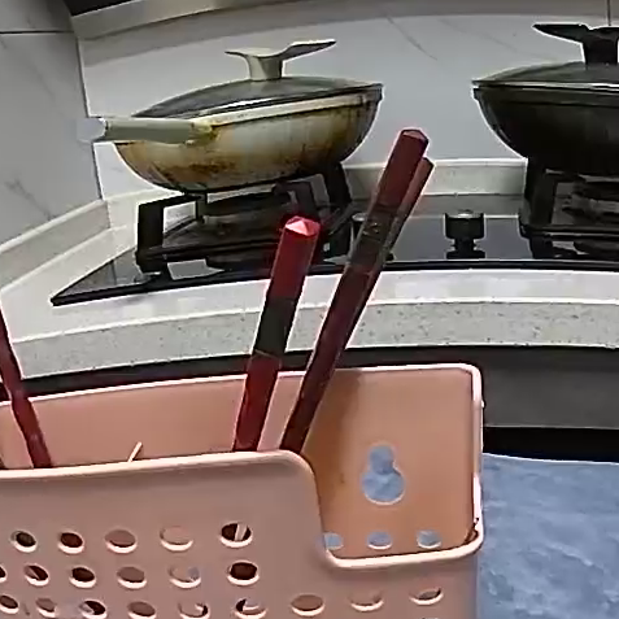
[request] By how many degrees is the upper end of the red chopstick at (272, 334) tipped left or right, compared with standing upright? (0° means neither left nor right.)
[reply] 17° right
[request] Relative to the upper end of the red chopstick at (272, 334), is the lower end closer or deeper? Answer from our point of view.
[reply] deeper
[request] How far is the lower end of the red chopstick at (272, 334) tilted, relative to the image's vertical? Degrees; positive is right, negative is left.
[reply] -14
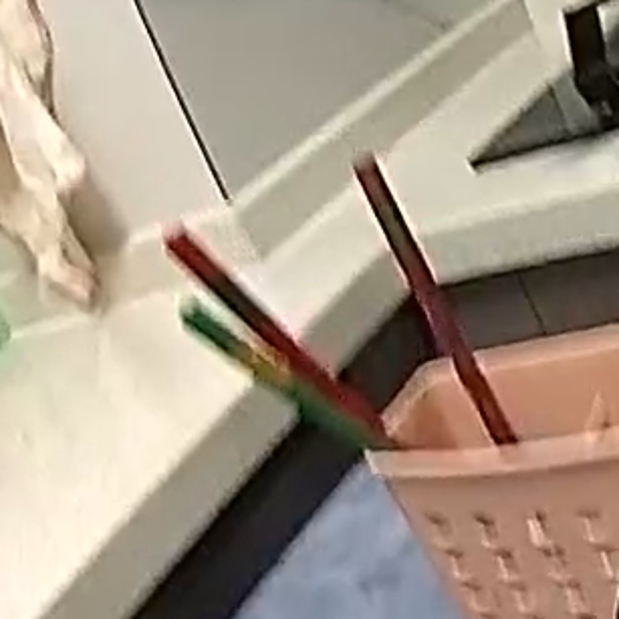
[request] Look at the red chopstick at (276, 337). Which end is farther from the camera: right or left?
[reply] the right end
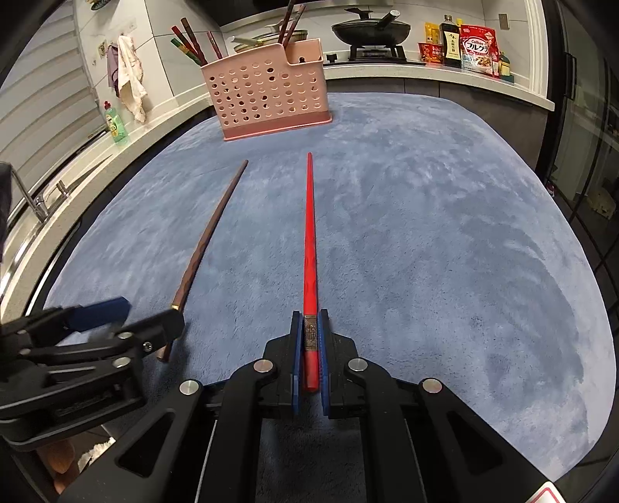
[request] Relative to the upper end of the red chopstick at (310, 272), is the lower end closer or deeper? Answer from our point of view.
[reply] closer
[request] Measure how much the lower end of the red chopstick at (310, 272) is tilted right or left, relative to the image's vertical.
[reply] 0°
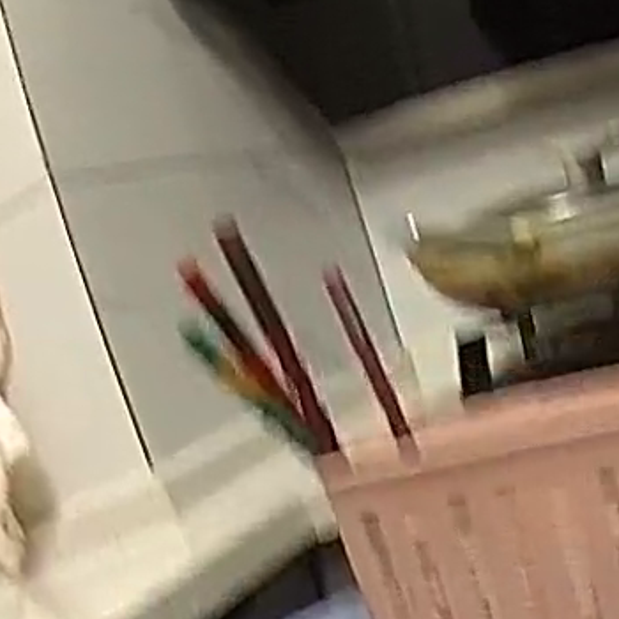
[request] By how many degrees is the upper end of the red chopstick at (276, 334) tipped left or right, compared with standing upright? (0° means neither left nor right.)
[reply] 7° left
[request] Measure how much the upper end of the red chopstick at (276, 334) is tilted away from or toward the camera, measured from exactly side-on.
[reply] 1° away from the camera
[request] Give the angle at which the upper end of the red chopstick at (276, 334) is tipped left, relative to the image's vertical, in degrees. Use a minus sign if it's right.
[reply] 25
